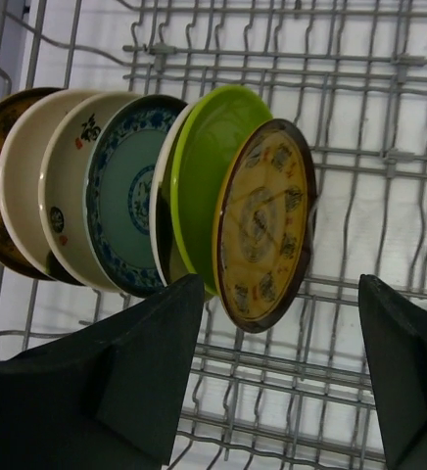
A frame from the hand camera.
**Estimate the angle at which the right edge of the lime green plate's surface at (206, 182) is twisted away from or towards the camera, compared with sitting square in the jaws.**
67 degrees away from the camera.

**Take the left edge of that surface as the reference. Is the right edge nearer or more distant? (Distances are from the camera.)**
More distant.

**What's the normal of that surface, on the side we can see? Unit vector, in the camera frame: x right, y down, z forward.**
[0.82, 0.04, -0.57]

